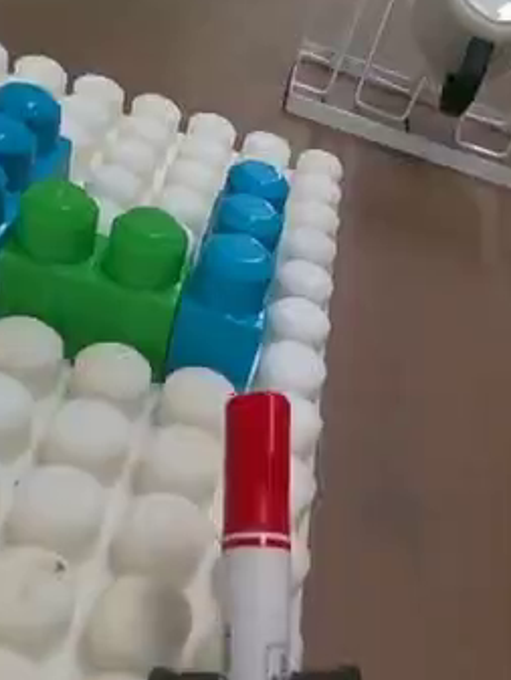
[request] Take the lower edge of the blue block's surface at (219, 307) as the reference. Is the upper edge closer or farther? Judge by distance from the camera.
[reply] closer
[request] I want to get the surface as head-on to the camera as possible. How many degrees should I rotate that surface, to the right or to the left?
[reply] turn it right by 2 degrees
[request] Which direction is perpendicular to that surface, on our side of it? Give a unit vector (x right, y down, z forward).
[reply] x=0.00, y=0.38, z=-0.92
